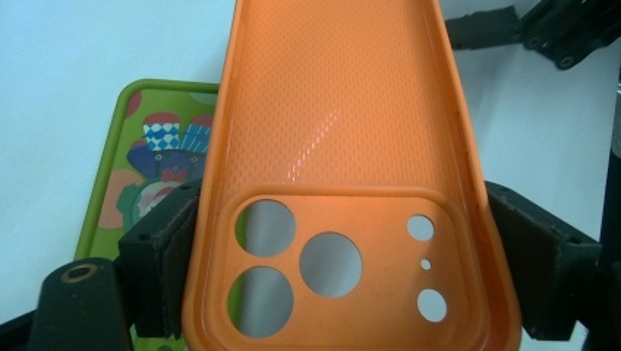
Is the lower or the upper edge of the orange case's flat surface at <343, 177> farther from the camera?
upper
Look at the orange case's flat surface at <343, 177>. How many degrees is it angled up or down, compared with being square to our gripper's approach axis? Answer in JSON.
{"direction": "up", "degrees": 43}
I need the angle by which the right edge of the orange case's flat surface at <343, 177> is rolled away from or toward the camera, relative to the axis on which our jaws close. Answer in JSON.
{"direction": "away", "degrees": 1}
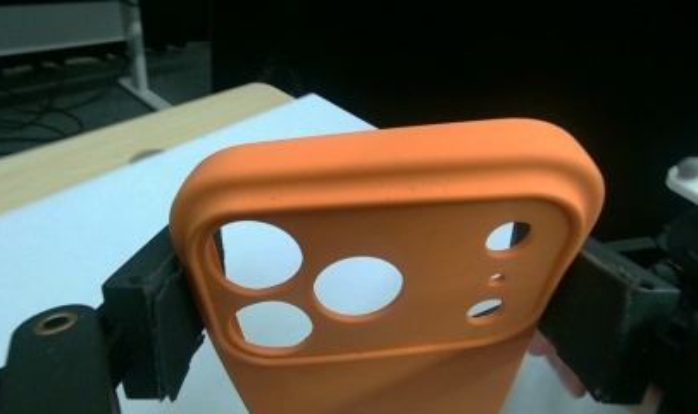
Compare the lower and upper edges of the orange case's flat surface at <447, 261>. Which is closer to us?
upper
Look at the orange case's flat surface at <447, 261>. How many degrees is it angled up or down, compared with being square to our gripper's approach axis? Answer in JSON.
{"direction": "down", "degrees": 18}
